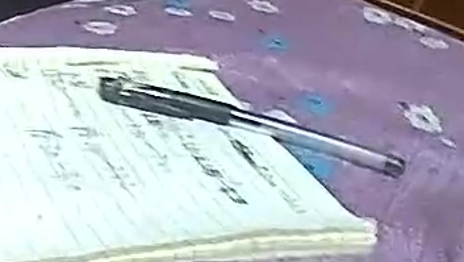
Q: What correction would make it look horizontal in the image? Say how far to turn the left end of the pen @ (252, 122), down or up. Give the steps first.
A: Ends: left (98, 87); right (405, 169)
Result: Turn it 15 degrees down.
